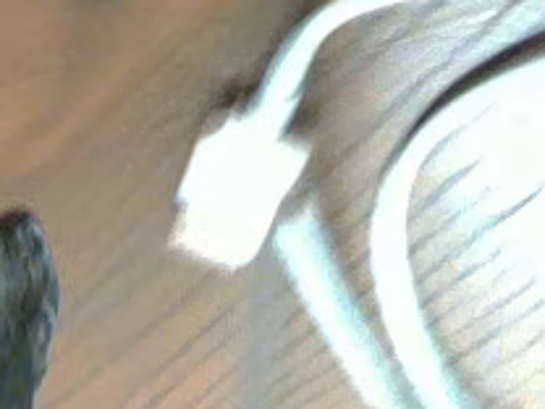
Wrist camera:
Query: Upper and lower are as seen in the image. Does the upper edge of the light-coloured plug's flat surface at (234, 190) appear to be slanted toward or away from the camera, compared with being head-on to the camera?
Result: toward the camera
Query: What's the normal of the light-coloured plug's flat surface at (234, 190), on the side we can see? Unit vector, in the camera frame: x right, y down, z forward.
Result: (-0.31, 0.63, -0.71)
